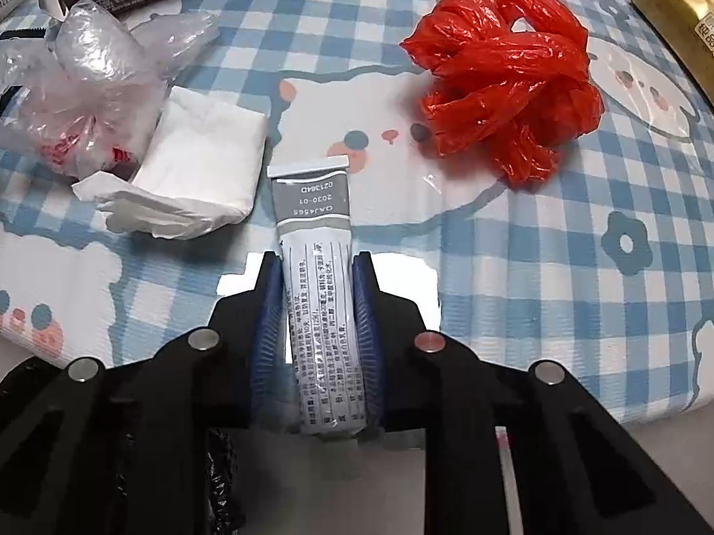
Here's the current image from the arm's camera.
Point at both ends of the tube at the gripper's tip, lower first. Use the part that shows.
(338, 436) and (304, 160)
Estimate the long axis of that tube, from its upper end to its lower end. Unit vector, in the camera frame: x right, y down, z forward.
[0.15, 0.96, -0.22]
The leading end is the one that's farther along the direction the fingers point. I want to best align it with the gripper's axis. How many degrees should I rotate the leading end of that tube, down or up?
turn it 47° down
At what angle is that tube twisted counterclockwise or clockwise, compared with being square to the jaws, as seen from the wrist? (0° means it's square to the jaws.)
9° counterclockwise
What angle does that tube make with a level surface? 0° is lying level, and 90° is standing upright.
2°
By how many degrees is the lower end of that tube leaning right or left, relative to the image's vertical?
7° right
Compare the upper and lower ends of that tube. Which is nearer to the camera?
the lower end
